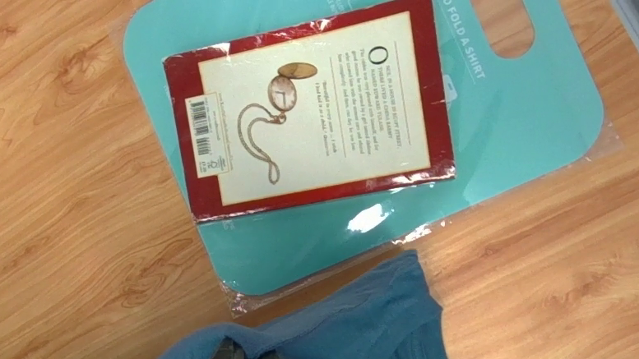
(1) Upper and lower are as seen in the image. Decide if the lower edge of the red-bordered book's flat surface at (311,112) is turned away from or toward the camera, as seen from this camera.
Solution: Toward the camera.
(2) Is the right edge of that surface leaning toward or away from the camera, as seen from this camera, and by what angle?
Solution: Toward the camera by 5 deg.
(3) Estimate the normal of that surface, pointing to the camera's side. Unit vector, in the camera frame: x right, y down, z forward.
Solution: [-0.07, -0.10, -0.99]
